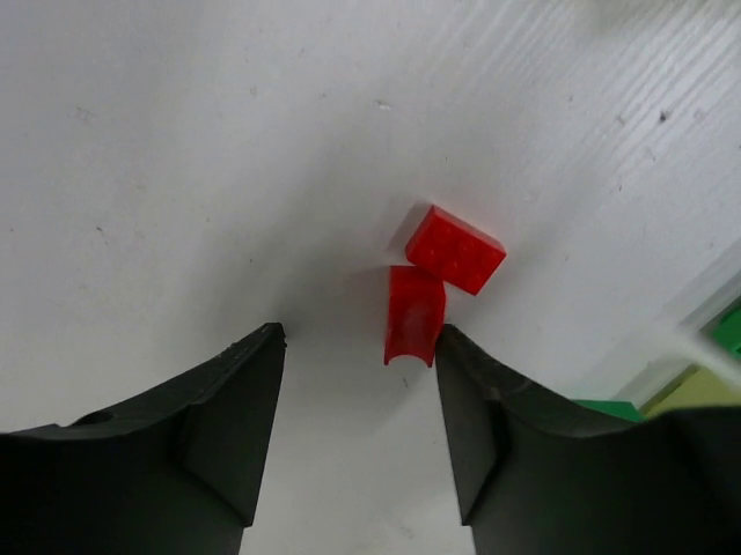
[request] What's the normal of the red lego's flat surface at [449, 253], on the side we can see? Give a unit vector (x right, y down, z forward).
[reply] (-0.05, 0.25, -0.97)
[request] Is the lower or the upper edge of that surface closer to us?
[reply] Upper
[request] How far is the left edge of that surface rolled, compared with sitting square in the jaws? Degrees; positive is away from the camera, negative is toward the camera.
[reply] 2
